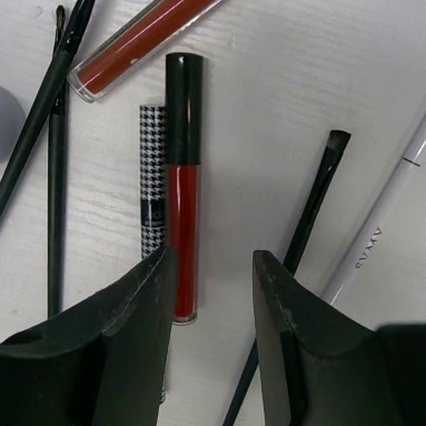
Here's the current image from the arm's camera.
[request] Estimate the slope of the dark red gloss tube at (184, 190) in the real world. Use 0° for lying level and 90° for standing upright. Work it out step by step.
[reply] Ends: upper (181, 53); lower (187, 324)
Axis, lower to upper (right, down, forward): x=0.00, y=-0.94, z=-0.33
Up: x=-0.05, y=0.29, z=-0.95
Result: 2°
